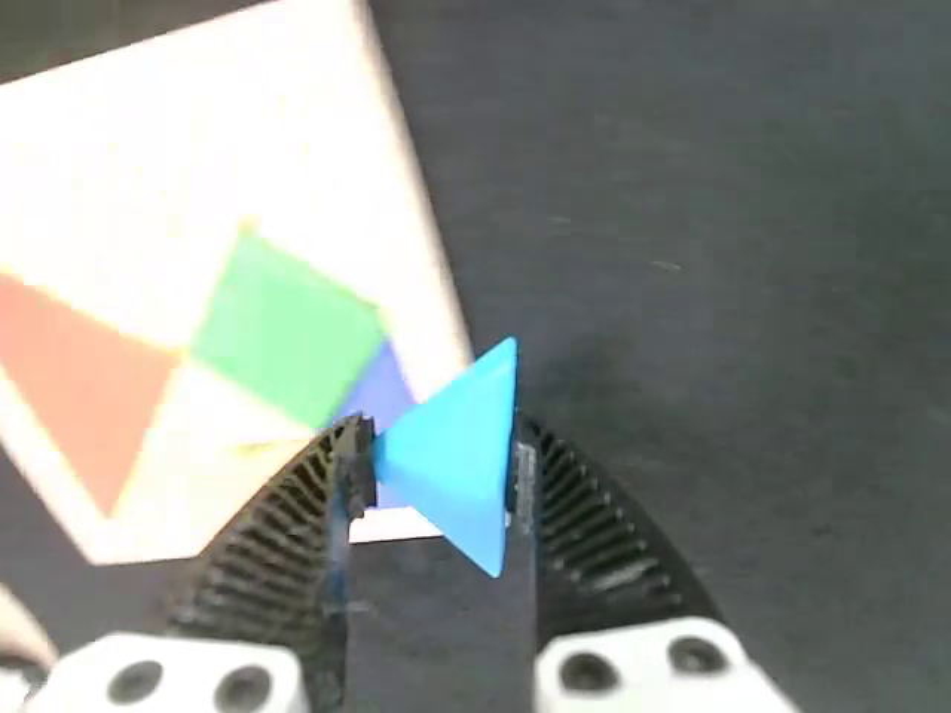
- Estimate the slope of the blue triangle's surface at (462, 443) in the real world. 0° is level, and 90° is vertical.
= 27 deg
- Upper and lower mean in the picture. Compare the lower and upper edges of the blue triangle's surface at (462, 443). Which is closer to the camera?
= the upper edge
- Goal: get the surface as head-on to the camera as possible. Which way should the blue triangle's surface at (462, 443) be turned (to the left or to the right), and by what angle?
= turn it 21 deg to the right
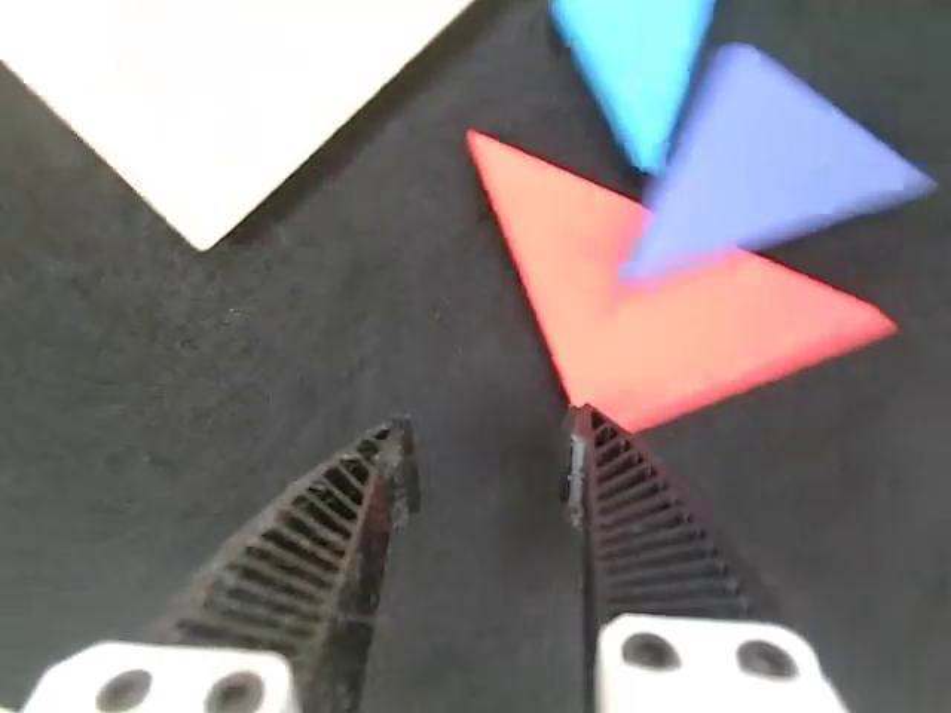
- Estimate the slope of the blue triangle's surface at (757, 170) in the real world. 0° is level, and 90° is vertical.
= 0 deg
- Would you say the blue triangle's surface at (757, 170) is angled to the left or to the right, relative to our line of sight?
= to the right
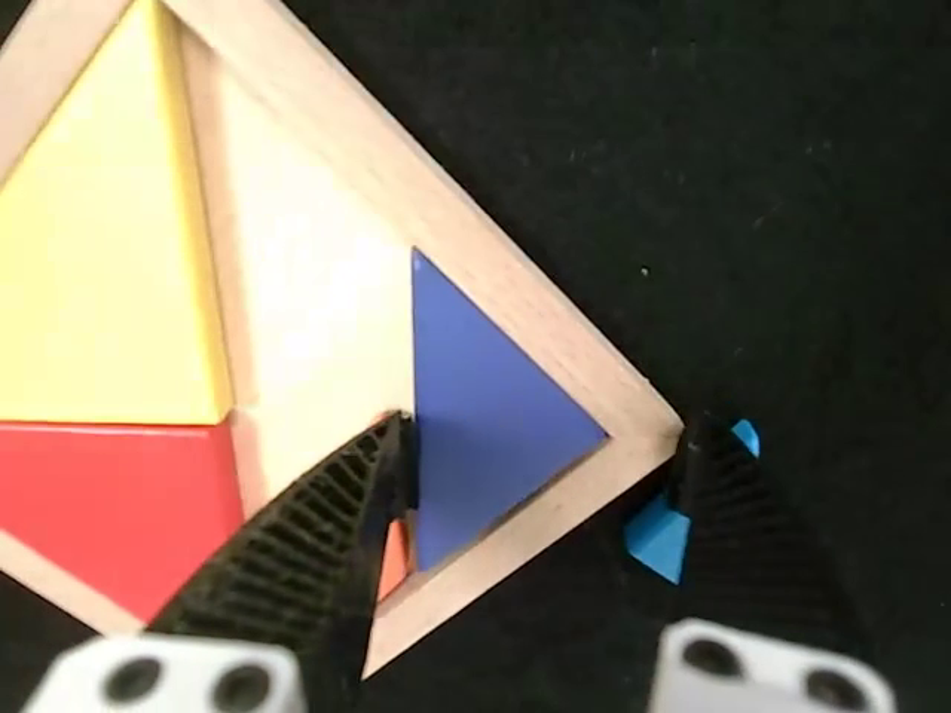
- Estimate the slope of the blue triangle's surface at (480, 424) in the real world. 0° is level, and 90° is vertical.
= 2 deg
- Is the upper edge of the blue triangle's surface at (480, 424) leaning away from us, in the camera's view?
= no
